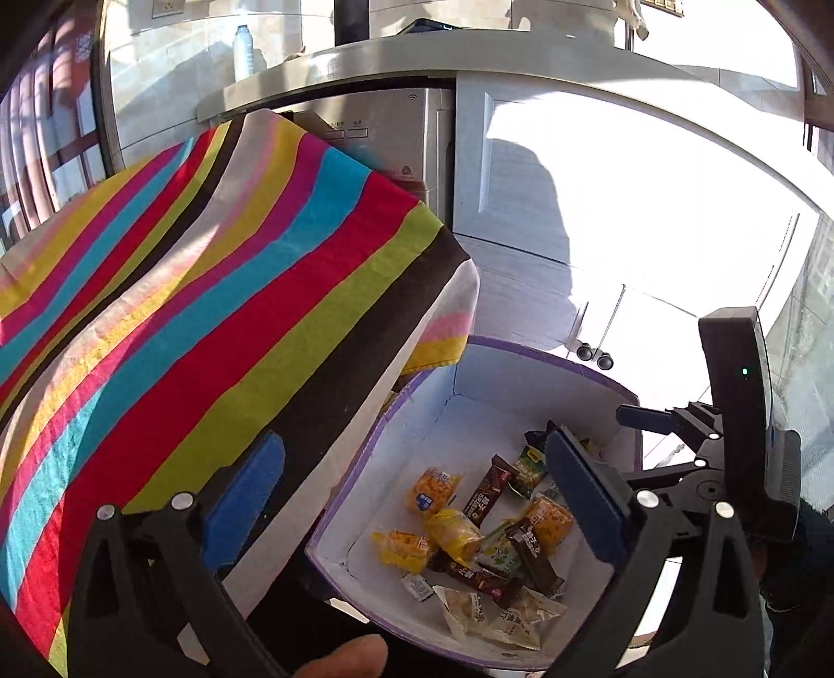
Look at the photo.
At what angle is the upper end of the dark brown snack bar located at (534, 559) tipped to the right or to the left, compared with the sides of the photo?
to the left by 29 deg
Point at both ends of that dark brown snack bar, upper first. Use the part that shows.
(514, 523) and (553, 594)
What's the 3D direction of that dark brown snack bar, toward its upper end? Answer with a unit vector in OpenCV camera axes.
[-0.45, -0.82, 0.36]
